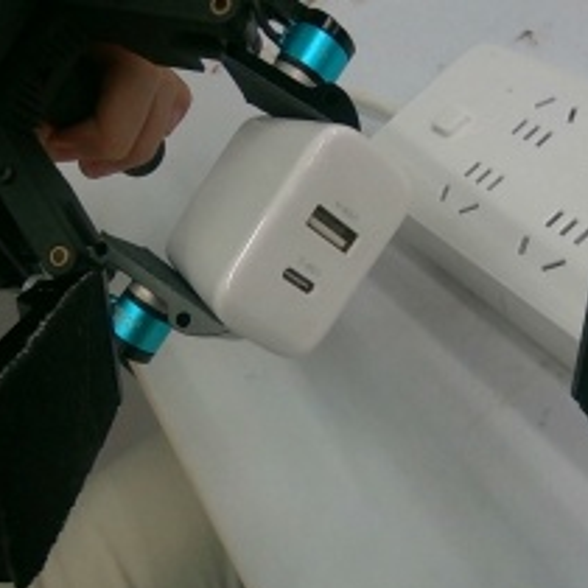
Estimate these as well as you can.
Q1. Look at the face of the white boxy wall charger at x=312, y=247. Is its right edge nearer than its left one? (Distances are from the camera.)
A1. no

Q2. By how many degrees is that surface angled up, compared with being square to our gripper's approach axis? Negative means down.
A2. -3

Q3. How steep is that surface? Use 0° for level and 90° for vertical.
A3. 65 deg

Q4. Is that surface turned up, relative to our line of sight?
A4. no

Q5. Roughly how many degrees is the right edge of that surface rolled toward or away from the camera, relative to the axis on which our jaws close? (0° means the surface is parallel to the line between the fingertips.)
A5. 16 deg away from the camera

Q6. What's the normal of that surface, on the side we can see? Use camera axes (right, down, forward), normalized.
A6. x=0.27, y=0.26, z=-0.93

